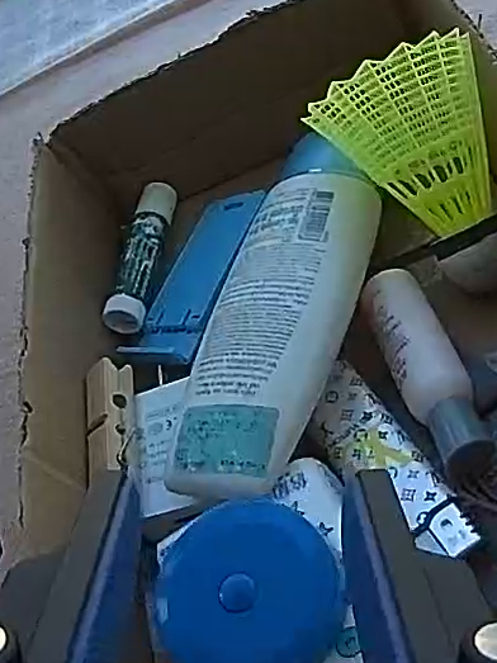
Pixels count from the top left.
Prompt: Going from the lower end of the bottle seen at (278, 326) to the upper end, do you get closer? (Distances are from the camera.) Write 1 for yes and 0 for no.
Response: 0

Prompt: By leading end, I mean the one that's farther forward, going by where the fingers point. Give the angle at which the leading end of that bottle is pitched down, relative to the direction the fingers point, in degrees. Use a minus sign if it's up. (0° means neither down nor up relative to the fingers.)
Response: -42

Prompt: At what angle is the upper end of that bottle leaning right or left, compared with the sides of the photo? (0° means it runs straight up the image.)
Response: 20 degrees right

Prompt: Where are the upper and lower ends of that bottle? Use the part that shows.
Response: (343, 145) and (210, 505)

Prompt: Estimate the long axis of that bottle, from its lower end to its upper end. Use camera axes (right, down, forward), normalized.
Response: [0.32, -0.82, 0.48]

